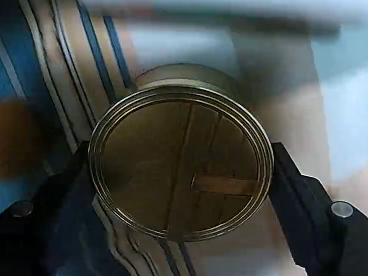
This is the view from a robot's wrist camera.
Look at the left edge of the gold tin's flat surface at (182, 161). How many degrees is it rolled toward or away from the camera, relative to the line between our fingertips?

4° away

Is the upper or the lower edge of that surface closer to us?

Upper

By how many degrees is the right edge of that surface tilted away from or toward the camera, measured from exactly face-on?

4° toward

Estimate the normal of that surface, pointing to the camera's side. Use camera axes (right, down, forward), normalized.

[-0.05, 0.37, -0.93]

